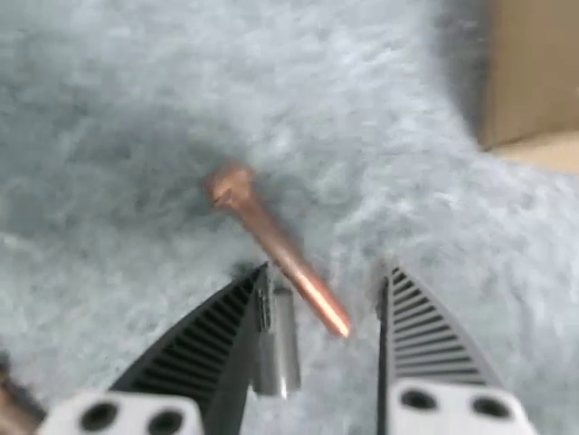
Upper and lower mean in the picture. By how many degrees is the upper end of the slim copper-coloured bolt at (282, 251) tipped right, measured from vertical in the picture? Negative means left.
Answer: -39
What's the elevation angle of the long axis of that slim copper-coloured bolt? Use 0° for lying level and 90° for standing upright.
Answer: 4°
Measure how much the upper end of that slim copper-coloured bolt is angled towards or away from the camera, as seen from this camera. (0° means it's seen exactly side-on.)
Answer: Towards the camera by 13°
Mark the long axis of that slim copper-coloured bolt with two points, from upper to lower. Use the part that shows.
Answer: (217, 171) and (349, 334)
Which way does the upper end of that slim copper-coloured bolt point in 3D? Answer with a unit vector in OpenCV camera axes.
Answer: x=-0.61, y=-0.77, z=-0.16
